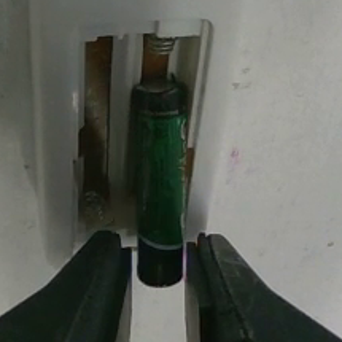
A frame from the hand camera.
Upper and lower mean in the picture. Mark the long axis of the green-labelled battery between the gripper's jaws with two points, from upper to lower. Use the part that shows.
<159, 78> and <159, 285>
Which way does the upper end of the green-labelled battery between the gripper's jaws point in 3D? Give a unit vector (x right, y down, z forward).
[0.00, -0.93, -0.38]
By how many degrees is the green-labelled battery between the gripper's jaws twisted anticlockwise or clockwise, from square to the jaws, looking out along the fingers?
0°
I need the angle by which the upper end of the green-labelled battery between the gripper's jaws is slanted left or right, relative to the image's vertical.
0°
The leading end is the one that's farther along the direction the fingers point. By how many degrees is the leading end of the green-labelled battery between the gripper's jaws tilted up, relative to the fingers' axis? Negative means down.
62
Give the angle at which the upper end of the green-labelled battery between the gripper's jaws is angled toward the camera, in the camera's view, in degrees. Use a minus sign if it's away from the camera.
24
